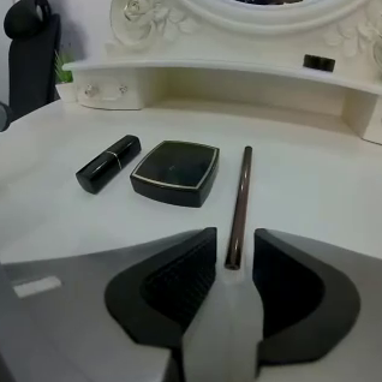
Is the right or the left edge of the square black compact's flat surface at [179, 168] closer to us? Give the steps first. Normal (right, down, forward): x=-0.10, y=-0.68, z=-0.72
Result: the right edge
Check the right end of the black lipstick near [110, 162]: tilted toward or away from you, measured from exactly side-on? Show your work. Ends: right [139, 139]; left [81, 187]
Axis, left to right (right, down, forward): x=0.41, y=-0.69, z=0.60
Result: away from me
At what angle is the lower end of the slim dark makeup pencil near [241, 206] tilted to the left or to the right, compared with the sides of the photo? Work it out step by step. Ends: lower [232, 269]; upper [249, 146]
Result: 8° to the left
